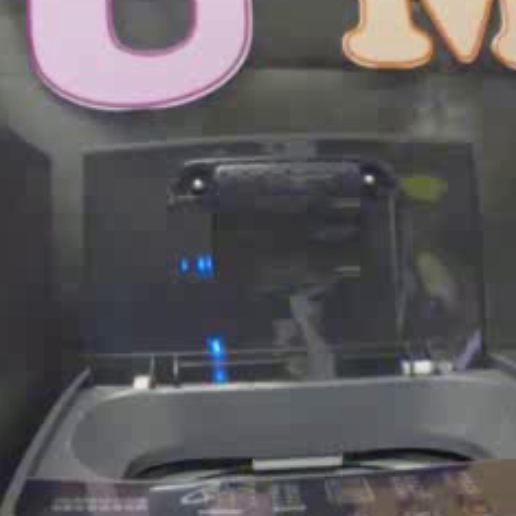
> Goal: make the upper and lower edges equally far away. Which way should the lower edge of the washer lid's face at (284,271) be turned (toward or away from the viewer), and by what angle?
turn it toward the viewer by 1°
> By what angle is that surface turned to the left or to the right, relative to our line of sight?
right by 5°
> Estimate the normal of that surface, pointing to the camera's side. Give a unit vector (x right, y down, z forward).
x=0.05, y=-0.01, z=-1.00
